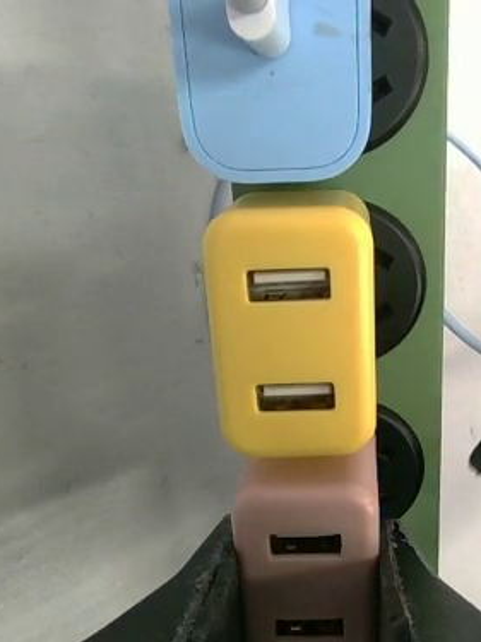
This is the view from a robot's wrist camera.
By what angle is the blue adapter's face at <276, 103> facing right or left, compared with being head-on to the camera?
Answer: left by 2°
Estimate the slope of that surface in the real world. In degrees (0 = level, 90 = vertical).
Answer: 48°
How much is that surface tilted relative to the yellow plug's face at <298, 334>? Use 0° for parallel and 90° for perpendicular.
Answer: 2°
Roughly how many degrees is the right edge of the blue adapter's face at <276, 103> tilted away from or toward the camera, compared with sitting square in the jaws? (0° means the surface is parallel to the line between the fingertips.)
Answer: away by 4°
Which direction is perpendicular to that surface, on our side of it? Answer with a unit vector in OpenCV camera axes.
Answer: x=-0.08, y=0.25, z=-0.97
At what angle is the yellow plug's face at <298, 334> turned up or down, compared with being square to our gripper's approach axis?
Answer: up by 26°
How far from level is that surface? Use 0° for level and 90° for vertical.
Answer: 50°
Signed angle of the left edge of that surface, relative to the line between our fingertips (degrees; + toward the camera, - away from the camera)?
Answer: 2
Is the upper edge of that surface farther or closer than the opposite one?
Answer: closer
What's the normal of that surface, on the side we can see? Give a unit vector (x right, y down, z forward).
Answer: x=-0.12, y=0.24, z=-0.96
